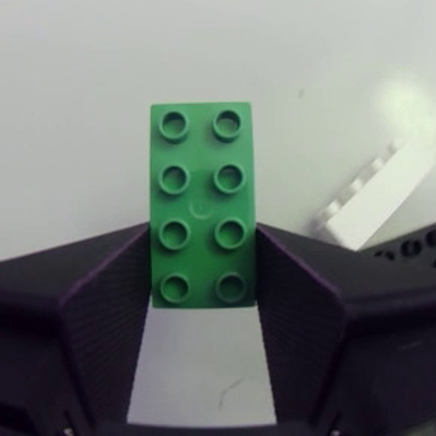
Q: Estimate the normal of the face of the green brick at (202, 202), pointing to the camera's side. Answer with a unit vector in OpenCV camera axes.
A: (0.03, 0.07, -1.00)
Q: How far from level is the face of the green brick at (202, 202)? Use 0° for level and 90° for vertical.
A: 14°
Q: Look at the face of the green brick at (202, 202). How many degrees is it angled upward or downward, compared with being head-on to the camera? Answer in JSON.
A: {"direction": "down", "degrees": 2}
